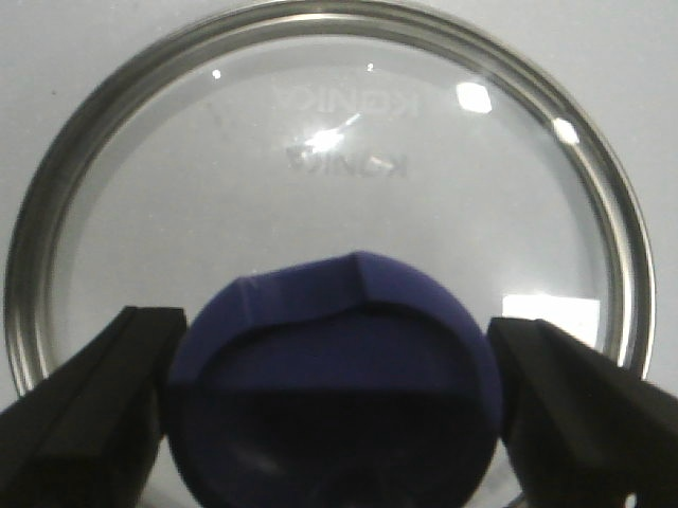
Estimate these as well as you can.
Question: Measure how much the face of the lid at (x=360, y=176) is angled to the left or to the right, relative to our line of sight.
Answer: 4° right

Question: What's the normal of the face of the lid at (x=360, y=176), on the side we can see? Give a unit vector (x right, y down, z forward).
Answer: [0.02, 0.16, -0.99]

